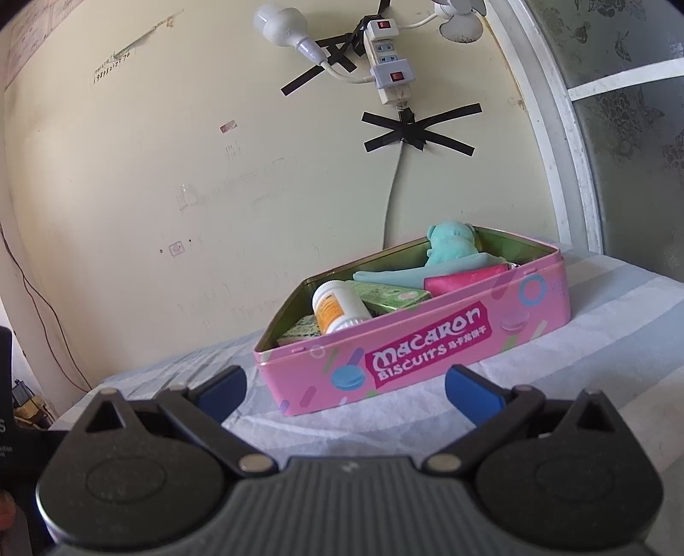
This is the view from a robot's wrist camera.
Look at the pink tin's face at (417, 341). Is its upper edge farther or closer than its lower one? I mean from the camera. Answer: Closer
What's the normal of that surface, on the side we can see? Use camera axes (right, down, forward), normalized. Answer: x=-0.05, y=0.24, z=-0.97
